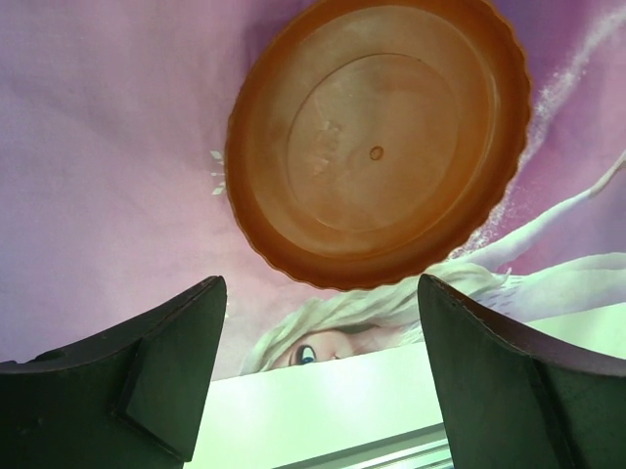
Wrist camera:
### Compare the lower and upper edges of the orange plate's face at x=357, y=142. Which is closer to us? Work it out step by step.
Normal (right, down, forward): (0.25, 0.51, -0.82)
Result: upper

